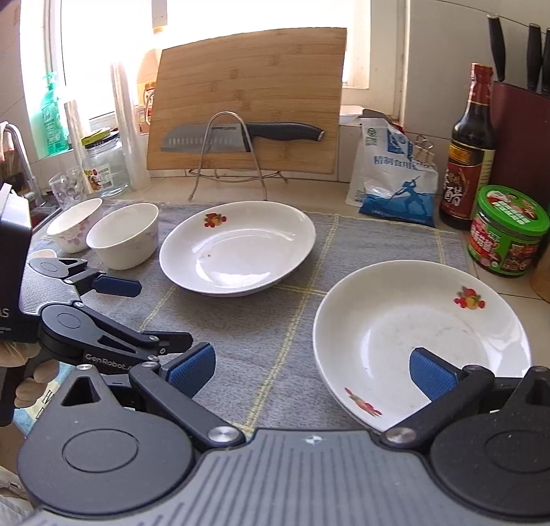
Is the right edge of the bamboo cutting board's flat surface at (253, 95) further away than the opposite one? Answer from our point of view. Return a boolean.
False
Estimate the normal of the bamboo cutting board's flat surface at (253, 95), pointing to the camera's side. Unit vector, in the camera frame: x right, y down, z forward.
(-0.31, 0.23, -0.92)
